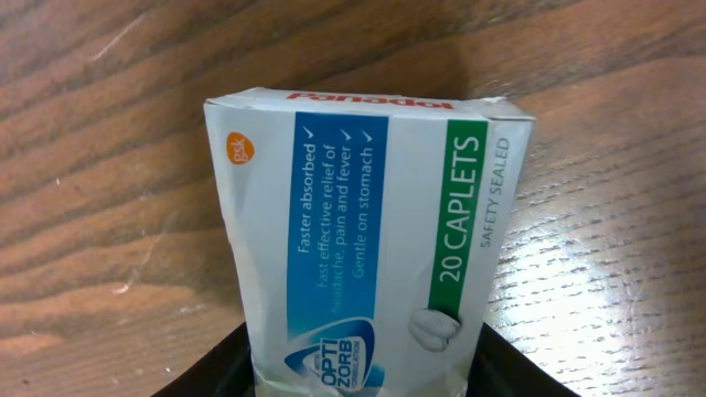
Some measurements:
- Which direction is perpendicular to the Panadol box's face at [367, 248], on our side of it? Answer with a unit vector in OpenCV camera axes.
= x=-0.08, y=0.28, z=-0.96
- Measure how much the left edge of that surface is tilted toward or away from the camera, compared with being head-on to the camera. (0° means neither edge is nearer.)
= Away from the camera by 2°
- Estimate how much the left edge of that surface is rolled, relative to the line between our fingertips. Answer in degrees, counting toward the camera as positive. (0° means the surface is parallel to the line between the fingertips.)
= -4
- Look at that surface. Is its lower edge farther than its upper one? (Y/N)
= Y
